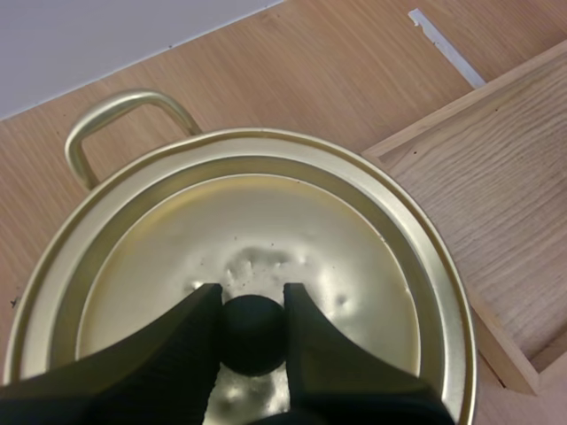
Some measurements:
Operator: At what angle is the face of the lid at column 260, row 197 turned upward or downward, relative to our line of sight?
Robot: upward by 23°
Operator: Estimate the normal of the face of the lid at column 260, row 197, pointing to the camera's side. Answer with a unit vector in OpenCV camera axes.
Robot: x=0.05, y=-0.34, z=-0.94
